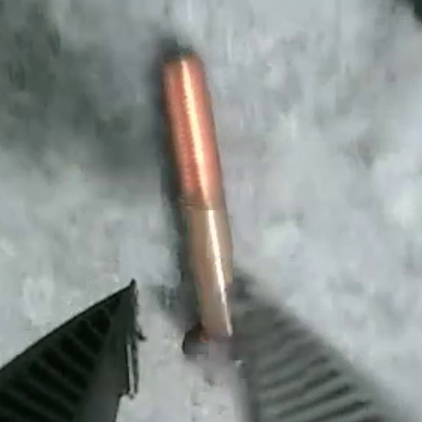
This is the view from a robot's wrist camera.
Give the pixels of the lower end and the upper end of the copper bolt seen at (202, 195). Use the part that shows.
(218, 339) and (185, 51)
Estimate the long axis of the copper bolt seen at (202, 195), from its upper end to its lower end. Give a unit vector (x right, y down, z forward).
[0.10, 0.92, 0.37]
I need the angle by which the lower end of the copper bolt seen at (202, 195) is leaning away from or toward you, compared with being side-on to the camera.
away from me by 22 degrees
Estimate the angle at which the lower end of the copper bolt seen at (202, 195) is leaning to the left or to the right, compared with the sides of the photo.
to the right by 7 degrees
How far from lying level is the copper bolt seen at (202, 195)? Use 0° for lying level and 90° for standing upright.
2 degrees
